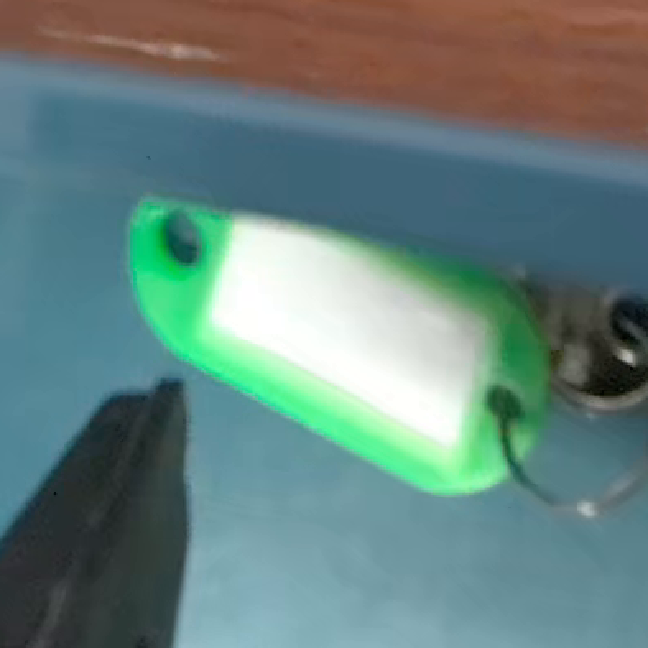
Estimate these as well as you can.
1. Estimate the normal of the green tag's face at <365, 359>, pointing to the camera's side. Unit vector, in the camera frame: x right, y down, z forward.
x=-0.32, y=0.31, z=-0.89
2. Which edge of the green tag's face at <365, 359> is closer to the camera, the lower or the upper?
the upper edge
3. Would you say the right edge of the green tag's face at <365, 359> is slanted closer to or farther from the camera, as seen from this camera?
closer to the camera
